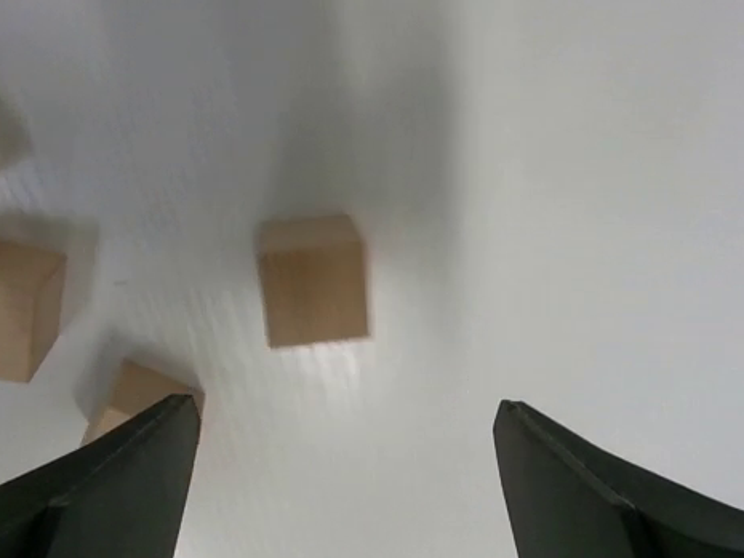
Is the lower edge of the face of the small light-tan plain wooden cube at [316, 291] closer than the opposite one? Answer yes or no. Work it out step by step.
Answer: Normal (right, down, forward): (0.18, 0.37, -0.91)
Result: No.
